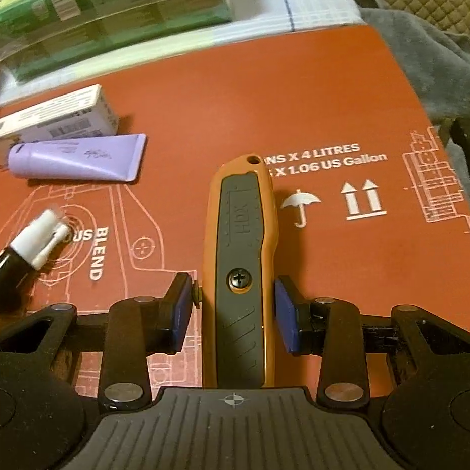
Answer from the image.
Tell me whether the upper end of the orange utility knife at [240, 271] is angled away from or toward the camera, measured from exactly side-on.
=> Away from the camera
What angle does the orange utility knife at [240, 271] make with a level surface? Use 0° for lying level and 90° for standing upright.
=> 2 degrees
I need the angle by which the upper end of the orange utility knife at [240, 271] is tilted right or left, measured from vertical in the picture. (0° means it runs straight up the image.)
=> Right by 1 degree
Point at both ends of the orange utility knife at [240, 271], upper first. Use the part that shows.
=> [241, 154] and [238, 388]
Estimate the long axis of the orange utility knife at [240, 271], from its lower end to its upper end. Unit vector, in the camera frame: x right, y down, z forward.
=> [0.02, -0.87, 0.50]
